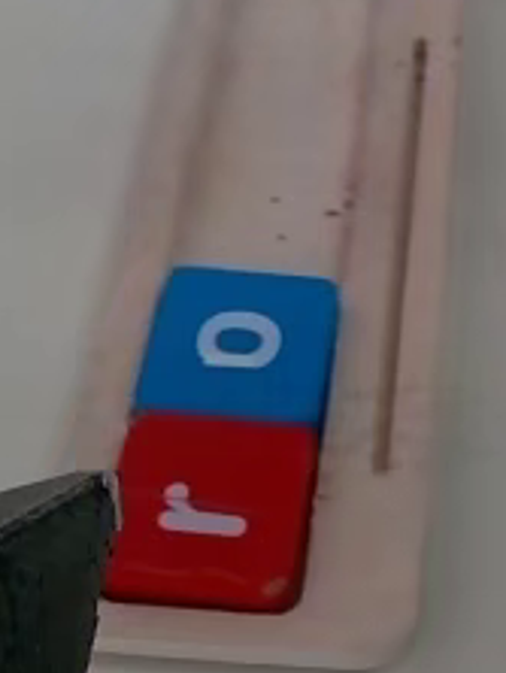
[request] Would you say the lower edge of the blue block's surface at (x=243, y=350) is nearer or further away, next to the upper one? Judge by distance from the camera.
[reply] Nearer
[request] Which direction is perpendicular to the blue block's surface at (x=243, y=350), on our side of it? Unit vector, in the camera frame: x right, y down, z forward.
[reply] [-0.06, -0.63, -0.78]
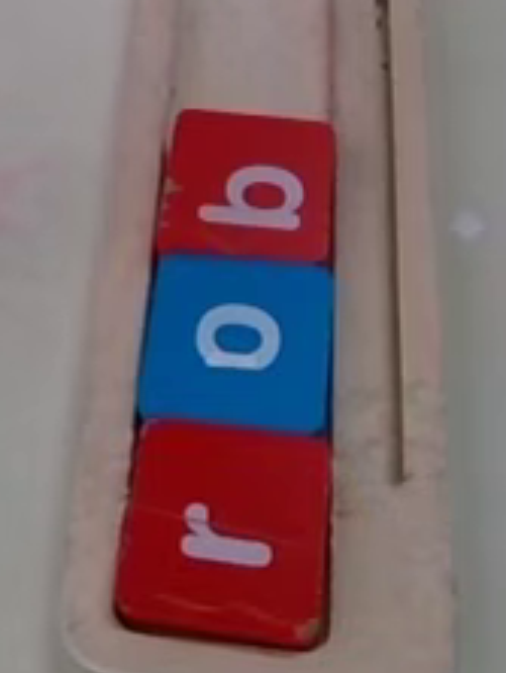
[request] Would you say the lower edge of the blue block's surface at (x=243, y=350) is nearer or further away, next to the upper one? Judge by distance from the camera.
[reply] Nearer
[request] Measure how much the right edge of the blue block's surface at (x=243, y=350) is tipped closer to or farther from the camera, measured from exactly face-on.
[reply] 2 degrees closer to the camera
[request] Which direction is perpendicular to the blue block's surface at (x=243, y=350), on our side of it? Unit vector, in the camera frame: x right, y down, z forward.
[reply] [-0.03, -0.43, -0.90]
